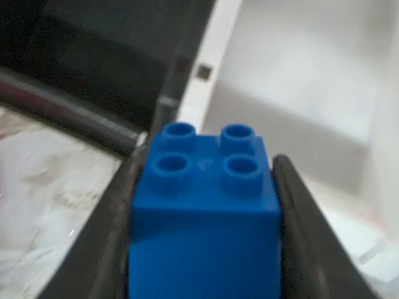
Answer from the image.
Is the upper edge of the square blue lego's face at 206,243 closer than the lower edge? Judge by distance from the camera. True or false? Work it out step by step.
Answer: Normal (right, down, forward): [-0.01, 0.45, -0.89]
Result: true
